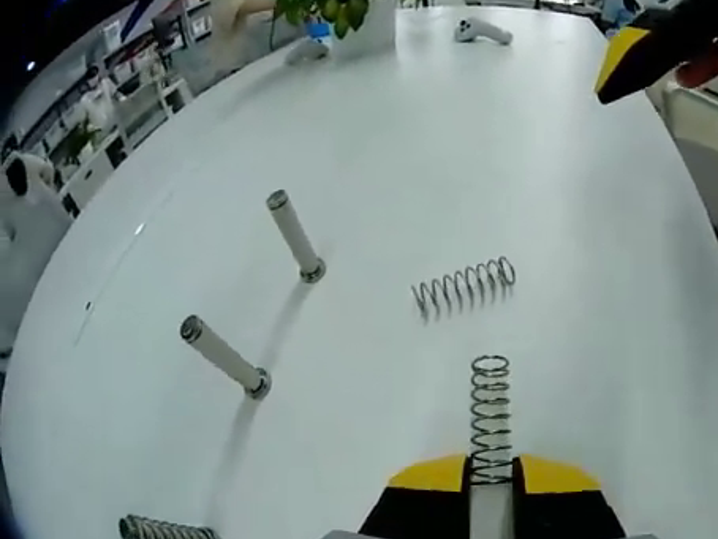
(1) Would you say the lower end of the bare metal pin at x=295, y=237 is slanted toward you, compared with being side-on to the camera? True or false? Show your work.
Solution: Ends: lower x=318, y=280; upper x=274, y=193
Axis, upper to lower (right, down, forward): x=0.26, y=0.62, z=0.74
Result: False
